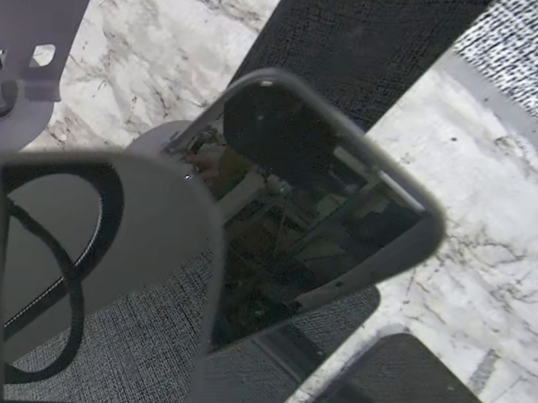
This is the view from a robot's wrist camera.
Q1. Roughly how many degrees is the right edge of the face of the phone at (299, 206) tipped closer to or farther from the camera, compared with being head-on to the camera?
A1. Closer to the camera by 5°.

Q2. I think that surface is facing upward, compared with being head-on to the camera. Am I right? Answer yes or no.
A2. No.

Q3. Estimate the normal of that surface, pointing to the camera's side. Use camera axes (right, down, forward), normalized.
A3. x=-0.11, y=0.40, z=-0.91

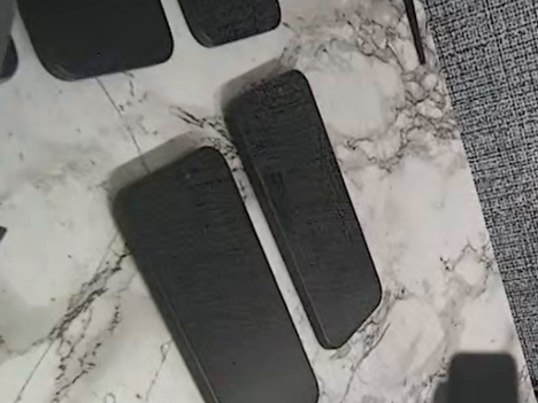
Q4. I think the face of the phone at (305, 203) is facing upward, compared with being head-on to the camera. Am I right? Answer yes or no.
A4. Yes.

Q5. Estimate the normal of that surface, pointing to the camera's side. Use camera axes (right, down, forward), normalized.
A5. x=0.72, y=-0.16, z=-0.68

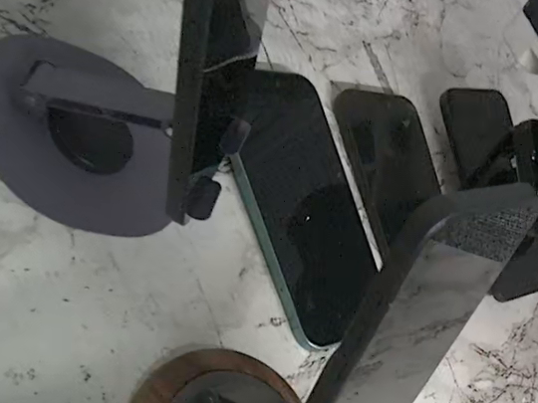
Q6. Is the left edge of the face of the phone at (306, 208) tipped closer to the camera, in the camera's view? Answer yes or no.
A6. Yes.

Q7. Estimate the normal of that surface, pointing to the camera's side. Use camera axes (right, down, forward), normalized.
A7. x=0.54, y=-0.38, z=-0.75

